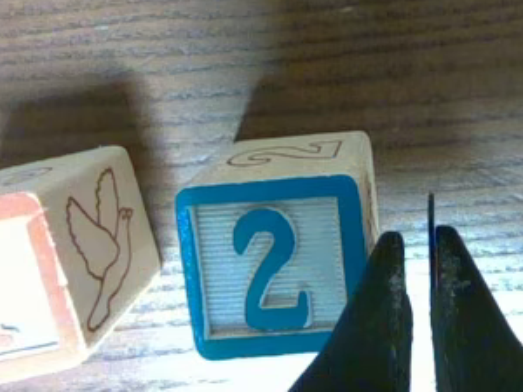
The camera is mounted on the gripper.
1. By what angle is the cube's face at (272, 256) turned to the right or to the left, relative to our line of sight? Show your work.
Normal (right, down, forward): [-0.22, 0.31, -0.92]
Result: Left by 12°.
